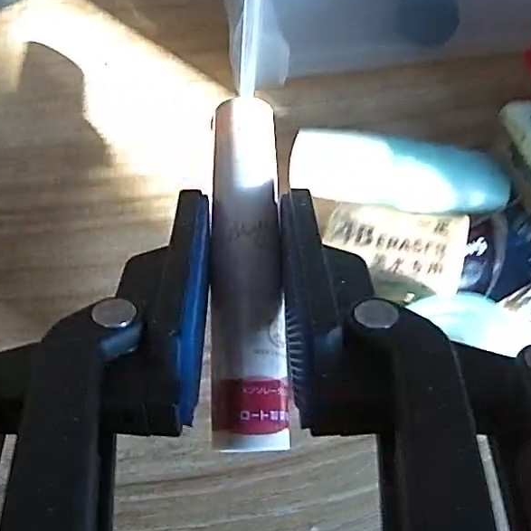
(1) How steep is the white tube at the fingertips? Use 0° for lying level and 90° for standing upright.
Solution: 9°
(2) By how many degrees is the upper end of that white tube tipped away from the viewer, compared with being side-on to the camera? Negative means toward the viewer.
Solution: 17
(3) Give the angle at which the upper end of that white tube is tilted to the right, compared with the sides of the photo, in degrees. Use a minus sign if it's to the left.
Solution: -2
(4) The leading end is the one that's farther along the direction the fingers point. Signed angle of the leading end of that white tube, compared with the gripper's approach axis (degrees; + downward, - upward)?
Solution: -38
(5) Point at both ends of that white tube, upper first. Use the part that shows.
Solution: (x=241, y=98) and (x=253, y=451)
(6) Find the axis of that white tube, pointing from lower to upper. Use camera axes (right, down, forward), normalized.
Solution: x=-0.05, y=-0.96, z=0.28
